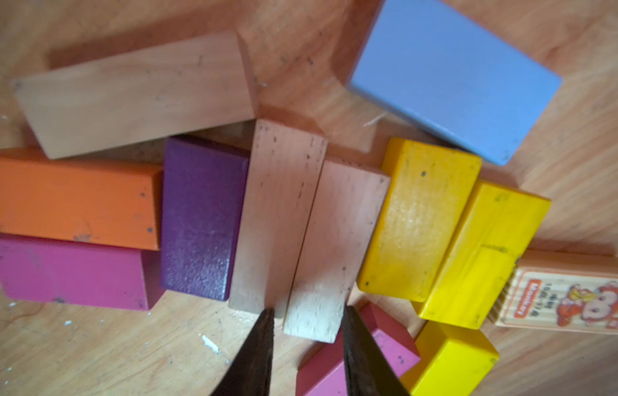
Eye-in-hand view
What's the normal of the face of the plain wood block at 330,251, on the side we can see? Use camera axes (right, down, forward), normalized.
(-0.02, 0.30, -0.95)

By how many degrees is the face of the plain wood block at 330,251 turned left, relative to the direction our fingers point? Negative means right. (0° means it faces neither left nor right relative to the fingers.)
0

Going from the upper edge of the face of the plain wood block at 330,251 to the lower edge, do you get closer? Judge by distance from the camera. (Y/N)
N

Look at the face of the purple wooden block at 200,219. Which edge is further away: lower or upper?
Lower.

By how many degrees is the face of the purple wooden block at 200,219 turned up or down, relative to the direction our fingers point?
Up by 10 deg.

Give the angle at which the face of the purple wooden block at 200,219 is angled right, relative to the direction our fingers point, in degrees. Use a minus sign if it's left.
0

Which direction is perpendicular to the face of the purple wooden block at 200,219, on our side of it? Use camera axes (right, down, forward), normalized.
(-0.01, 0.31, -0.95)

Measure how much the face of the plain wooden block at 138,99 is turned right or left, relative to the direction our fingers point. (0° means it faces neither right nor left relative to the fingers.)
0 deg.

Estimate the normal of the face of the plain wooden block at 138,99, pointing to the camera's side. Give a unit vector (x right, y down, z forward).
(-0.01, 0.34, -0.94)

